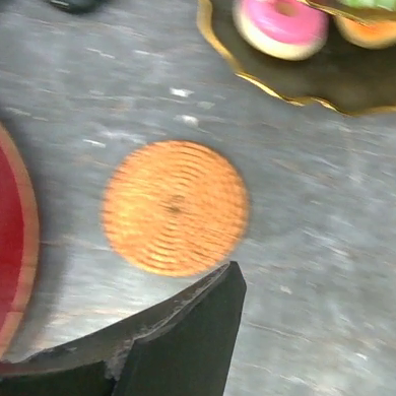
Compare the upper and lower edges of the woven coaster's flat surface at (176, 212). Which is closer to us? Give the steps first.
Normal (right, down, forward): (-0.17, -0.20, -0.96)
Result: lower

